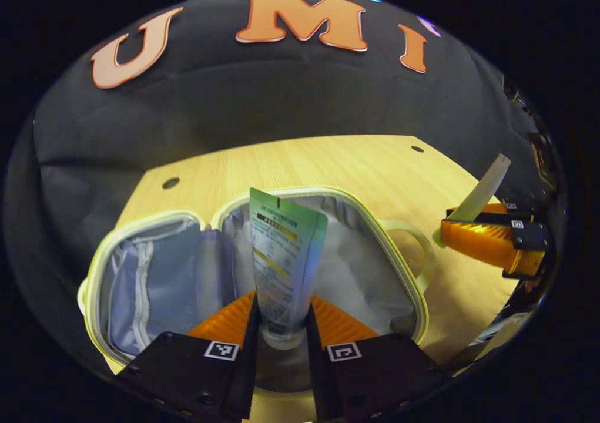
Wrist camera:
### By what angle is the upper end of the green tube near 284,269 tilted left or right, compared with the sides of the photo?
0 degrees

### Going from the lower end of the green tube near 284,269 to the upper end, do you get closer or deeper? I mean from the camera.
closer

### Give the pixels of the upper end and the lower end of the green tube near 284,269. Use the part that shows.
284,187 and 283,349

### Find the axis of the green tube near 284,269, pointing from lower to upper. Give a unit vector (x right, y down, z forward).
(0.02, -0.96, -0.27)

